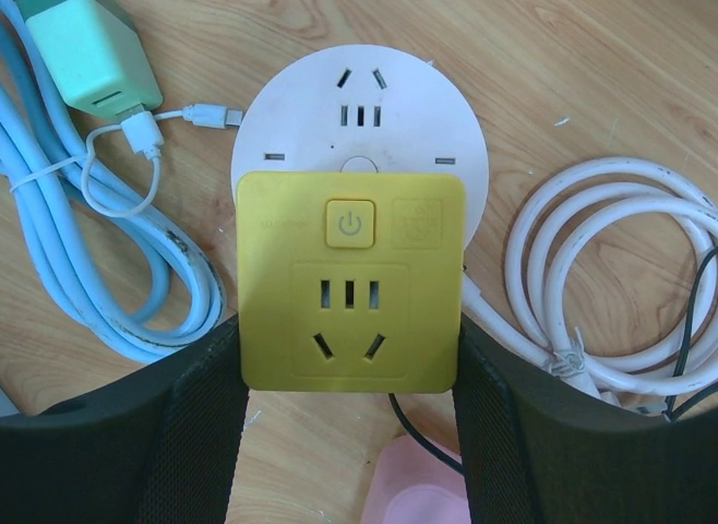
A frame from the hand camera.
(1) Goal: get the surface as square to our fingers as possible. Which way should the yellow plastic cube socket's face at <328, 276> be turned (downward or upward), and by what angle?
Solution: Turn it down by 44°.
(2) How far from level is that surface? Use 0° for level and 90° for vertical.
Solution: 3°.
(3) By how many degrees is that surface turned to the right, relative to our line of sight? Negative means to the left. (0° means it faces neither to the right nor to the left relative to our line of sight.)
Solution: -6
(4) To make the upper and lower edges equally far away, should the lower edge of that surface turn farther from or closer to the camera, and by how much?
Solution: Turn it closer to the camera by 8°.
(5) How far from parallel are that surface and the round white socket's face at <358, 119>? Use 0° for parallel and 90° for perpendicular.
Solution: 3°.
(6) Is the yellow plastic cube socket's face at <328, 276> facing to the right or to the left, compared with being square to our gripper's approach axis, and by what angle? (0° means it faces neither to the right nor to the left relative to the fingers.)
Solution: Left by 1°.
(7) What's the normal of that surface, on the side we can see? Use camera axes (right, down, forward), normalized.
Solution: [-0.04, 0.10, -0.99]
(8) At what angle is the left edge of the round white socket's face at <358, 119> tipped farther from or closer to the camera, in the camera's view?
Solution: Farther by 2°.
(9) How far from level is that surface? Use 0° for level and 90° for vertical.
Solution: 1°.
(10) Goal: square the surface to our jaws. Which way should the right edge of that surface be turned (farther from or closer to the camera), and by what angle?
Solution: 0°.
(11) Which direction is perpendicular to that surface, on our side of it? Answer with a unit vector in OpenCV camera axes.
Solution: [-0.03, 0.06, -1.00]
